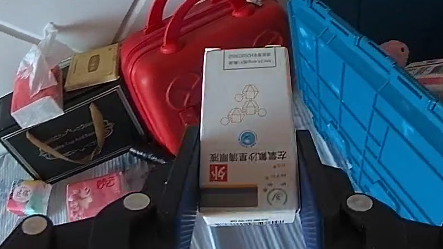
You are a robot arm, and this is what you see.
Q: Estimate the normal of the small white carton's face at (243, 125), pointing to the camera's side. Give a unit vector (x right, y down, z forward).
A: (-0.14, -0.37, -0.92)
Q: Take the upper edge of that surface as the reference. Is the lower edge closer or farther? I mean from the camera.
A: Closer
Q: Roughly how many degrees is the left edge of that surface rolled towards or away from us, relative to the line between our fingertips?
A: Away from us by 5°
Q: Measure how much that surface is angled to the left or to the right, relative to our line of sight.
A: To the left by 5°
